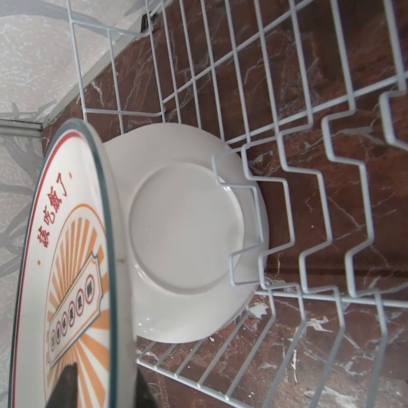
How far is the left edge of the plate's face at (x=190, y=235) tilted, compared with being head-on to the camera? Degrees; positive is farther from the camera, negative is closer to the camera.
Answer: -27
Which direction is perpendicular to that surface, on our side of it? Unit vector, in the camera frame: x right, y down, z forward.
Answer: x=0.49, y=-0.15, z=-0.86
